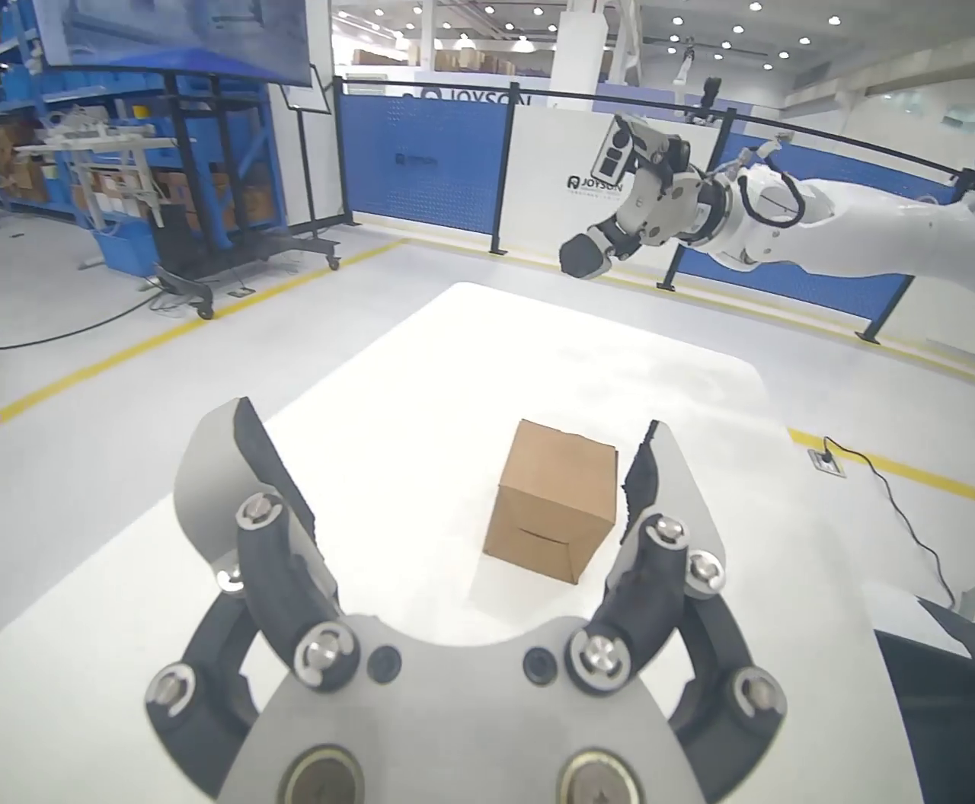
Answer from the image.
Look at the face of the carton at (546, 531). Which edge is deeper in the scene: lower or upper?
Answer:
lower
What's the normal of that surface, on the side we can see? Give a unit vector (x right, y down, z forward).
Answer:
x=-0.26, y=0.54, z=-0.80
